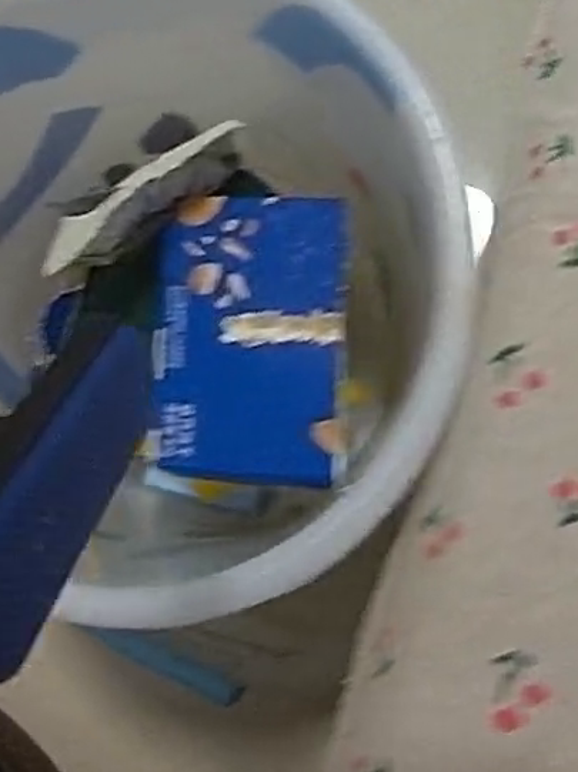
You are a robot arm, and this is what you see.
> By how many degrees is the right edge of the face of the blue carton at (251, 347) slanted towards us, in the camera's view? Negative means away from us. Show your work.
Normal (right, down, forward): (-0.12, -0.20, -0.97)
Result: 9
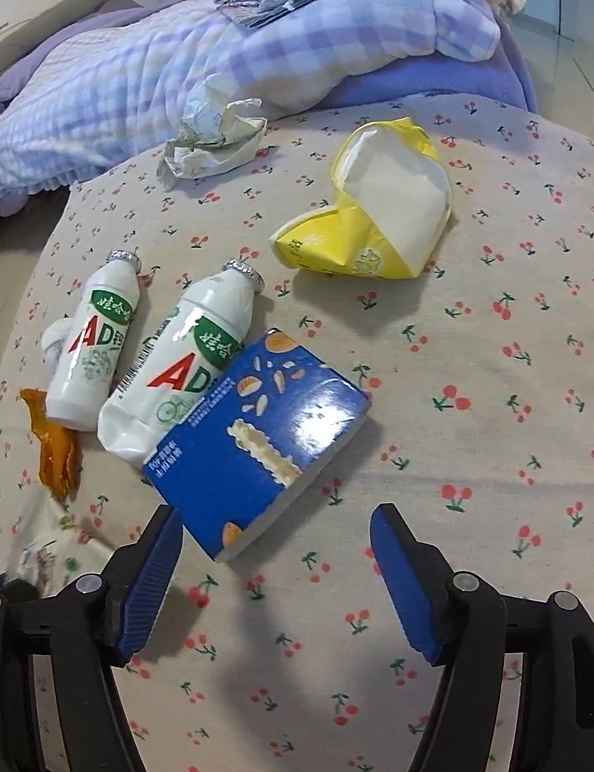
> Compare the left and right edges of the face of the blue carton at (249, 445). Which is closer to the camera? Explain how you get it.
Normal (right, down, forward): (-0.23, -0.40, -0.89)
Result: right
